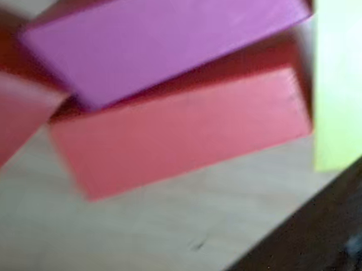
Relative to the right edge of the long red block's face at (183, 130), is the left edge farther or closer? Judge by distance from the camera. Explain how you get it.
Normal (right, down, forward): (-0.21, 0.59, -0.78)
Result: farther
